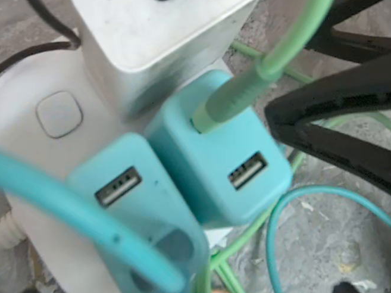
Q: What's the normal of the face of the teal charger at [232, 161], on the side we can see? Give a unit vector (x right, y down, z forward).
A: (0.24, -0.10, -0.96)
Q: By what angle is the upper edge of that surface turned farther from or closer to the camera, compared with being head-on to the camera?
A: 4 deg farther from the camera
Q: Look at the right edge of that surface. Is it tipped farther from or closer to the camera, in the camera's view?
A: Farther from the camera
